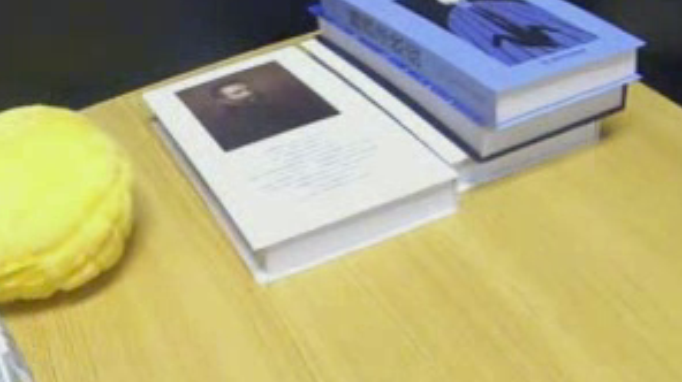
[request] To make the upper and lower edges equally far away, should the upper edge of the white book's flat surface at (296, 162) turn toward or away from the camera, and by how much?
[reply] turn it toward the camera by 55°
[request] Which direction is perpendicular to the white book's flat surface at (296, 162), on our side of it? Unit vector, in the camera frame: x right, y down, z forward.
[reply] x=-0.07, y=-0.79, z=-0.61
